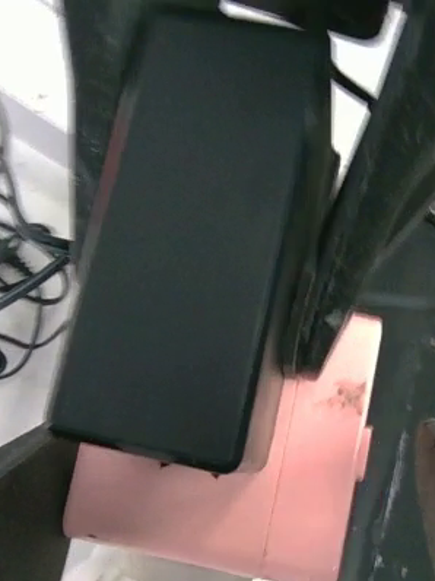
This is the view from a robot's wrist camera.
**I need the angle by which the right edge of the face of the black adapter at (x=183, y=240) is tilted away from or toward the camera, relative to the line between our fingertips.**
2 deg toward the camera

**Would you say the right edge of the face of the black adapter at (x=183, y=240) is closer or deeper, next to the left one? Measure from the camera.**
closer

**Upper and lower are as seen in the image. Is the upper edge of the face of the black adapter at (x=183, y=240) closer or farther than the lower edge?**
farther

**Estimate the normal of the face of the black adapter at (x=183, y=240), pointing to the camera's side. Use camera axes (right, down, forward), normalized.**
x=-0.12, y=-0.24, z=-0.96

